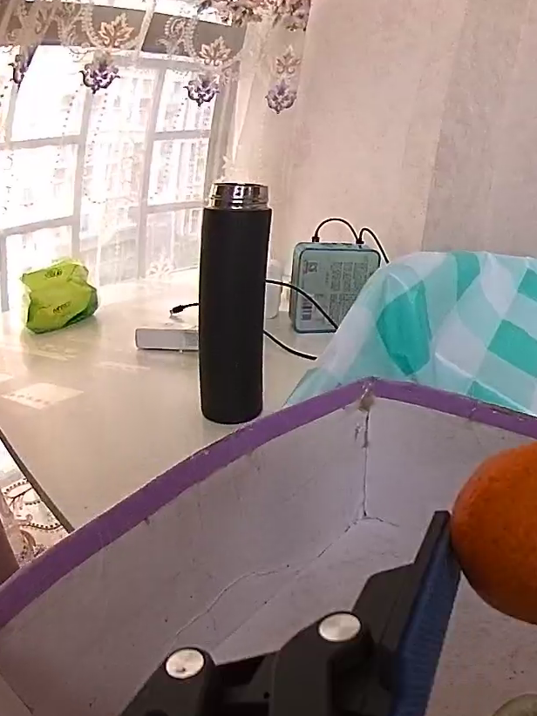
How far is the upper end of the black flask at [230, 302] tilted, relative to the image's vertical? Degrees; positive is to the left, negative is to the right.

-2

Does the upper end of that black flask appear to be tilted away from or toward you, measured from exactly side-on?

toward

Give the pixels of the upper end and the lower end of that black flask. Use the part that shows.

[240, 182] and [231, 423]

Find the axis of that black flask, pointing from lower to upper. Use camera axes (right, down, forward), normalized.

[0.02, -0.94, -0.34]

